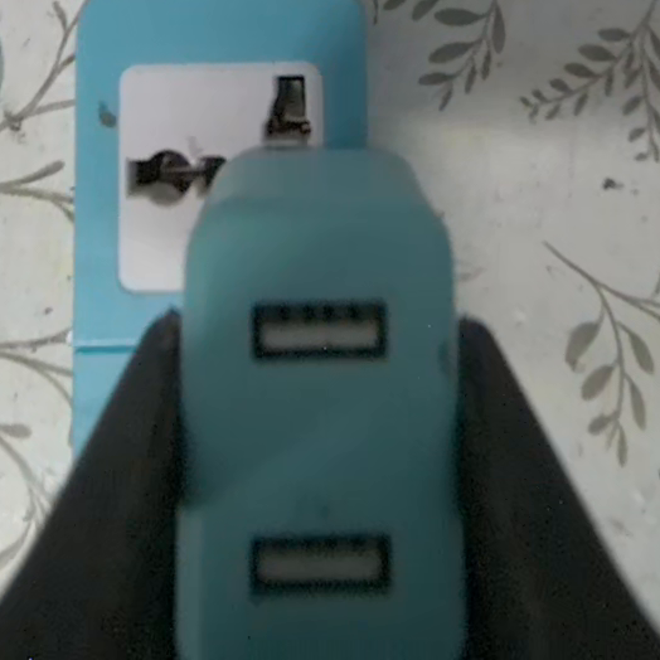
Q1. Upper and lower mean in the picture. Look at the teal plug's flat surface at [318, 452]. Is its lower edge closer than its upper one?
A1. no

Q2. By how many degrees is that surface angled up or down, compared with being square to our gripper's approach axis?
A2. up by 33°

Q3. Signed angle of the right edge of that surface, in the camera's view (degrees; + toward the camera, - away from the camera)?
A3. -1

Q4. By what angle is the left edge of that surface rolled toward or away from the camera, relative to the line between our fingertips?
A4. toward the camera by 1°

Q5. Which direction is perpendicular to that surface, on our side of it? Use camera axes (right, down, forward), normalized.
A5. x=0.03, y=0.34, z=-0.94

